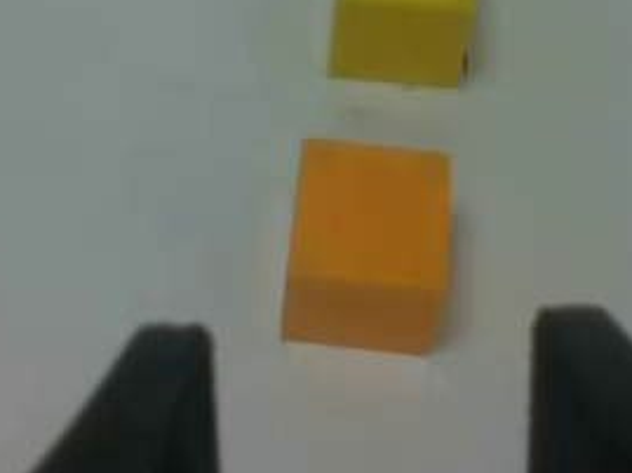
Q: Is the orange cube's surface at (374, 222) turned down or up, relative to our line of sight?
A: Up.
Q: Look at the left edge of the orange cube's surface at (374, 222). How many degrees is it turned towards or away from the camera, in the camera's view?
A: 6 degrees towards the camera.
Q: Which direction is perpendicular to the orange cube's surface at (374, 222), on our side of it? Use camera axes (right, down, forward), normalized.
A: (0.06, -0.39, -0.92)
